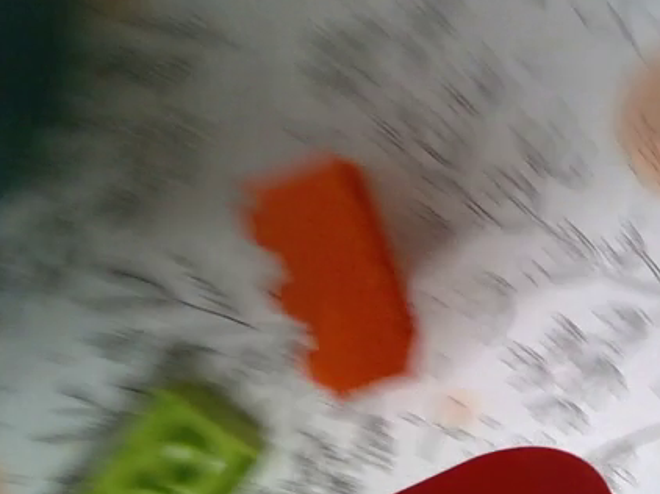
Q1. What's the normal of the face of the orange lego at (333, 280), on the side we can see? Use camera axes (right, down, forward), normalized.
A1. [-0.19, 0.11, -0.97]

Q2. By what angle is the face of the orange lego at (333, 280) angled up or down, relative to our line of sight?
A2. 10° down

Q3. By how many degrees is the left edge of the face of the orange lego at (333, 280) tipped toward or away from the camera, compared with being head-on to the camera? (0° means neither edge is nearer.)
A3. 11° away from the camera

